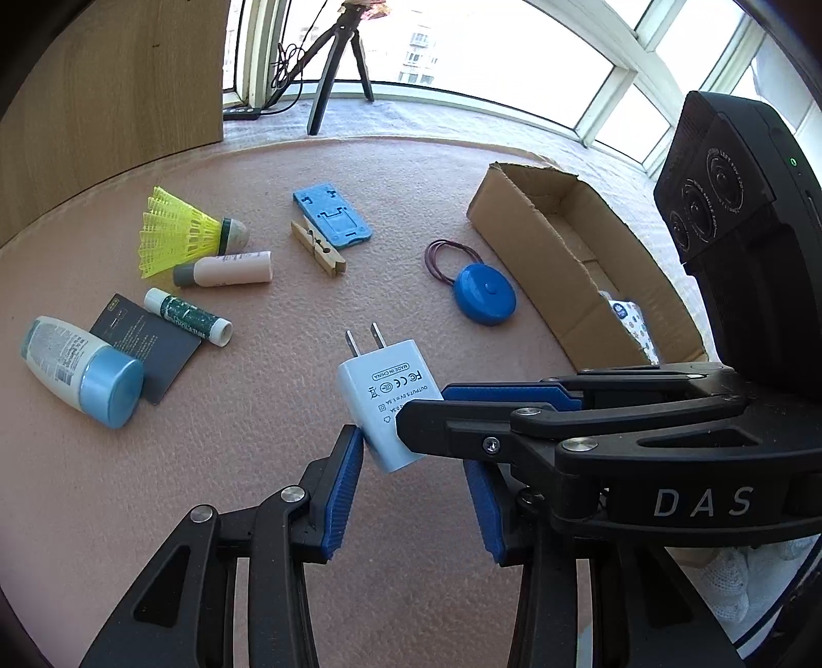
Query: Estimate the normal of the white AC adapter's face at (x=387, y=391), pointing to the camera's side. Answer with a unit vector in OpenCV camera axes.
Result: [0.27, -0.39, -0.88]
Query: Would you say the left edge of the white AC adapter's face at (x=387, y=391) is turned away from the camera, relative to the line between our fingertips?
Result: no
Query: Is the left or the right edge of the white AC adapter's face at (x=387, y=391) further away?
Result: right
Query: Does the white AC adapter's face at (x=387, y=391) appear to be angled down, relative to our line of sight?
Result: no
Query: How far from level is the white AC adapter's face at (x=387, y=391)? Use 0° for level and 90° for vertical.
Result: 8°
